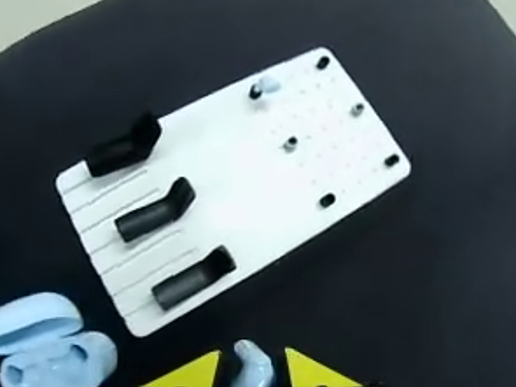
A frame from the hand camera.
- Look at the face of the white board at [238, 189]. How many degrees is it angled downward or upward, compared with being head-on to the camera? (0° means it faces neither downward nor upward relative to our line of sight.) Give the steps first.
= Normal (right, down, forward): [0.14, -0.28, -0.95]
Result: 17 degrees upward
